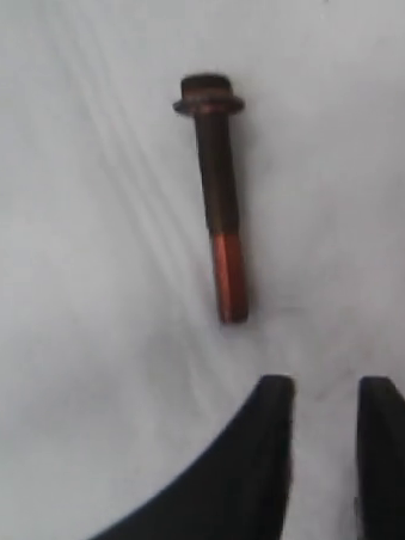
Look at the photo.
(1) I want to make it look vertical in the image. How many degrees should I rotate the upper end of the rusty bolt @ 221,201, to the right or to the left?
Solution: Turn it to the right by 7°
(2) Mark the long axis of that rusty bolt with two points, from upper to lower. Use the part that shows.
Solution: 205,73 and 236,323
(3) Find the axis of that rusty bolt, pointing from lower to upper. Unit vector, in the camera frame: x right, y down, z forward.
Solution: x=-0.12, y=-0.99, z=0.00
